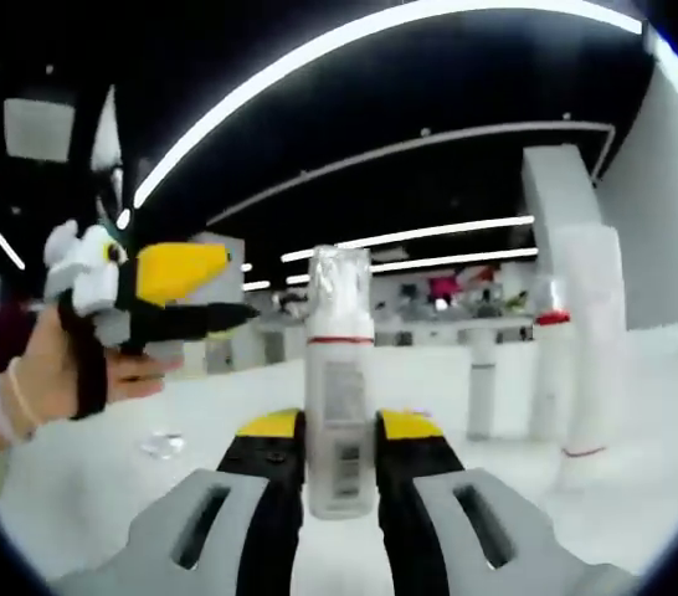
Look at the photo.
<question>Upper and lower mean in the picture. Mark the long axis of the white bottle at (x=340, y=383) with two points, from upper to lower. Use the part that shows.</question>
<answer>(x=339, y=246) and (x=340, y=518)</answer>
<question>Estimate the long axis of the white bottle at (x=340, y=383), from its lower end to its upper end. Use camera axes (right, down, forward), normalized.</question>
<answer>(0.00, -0.98, 0.22)</answer>
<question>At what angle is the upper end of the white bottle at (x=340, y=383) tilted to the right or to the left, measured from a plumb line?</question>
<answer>to the right by 3°</answer>
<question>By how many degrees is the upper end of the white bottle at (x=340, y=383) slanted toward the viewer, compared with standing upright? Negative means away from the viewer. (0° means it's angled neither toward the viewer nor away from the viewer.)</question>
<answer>-10</answer>
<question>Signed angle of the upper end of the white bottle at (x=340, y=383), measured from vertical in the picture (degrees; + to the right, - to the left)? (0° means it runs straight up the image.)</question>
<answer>0</answer>
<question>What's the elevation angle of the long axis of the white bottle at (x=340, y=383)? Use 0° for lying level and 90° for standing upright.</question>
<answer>80°</answer>
